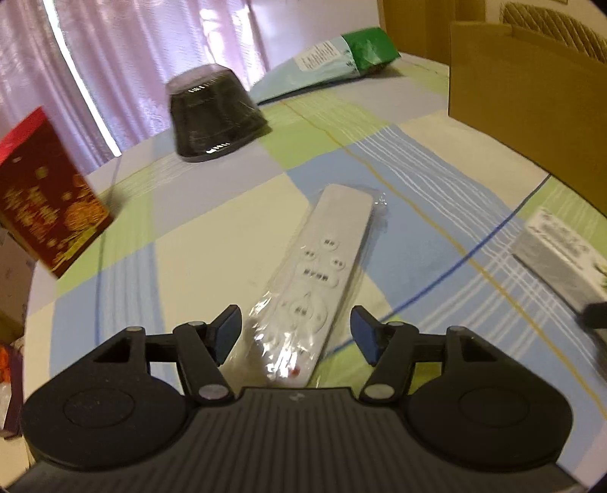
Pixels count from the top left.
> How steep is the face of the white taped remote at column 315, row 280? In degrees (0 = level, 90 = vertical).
12°
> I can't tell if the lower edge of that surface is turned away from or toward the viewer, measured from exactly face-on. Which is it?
Toward the viewer
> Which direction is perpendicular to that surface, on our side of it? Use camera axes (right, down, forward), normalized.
[-0.02, -0.50, -0.87]
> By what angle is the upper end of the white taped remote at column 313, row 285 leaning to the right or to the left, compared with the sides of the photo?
To the right by 22°
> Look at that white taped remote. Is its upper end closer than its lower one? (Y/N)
N
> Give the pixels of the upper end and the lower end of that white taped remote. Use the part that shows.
column 351, row 187 and column 272, row 383
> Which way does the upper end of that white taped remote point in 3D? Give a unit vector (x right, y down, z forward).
[0.36, -0.81, 0.46]
